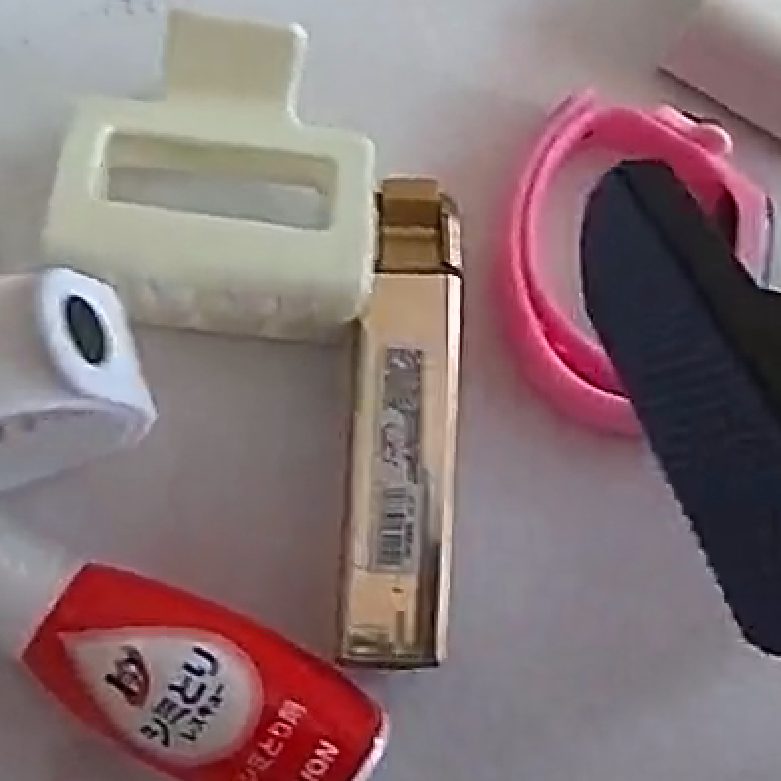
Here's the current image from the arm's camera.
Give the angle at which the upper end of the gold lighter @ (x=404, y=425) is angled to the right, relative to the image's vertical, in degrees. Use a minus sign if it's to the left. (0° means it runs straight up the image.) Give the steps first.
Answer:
Ends: upper (x=421, y=181); lower (x=379, y=667)
Result: 5
